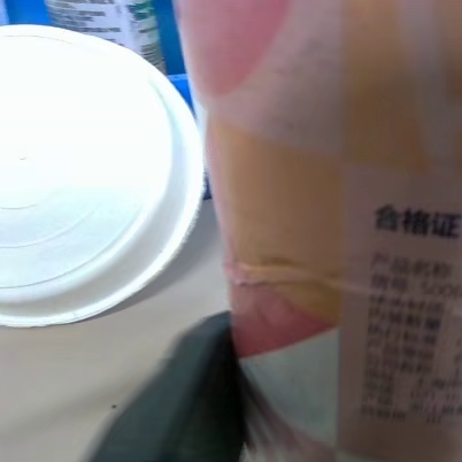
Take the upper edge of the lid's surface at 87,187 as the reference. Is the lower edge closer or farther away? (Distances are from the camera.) closer
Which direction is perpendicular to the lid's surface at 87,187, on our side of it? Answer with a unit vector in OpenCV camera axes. x=-0.05, y=-0.36, z=-0.93
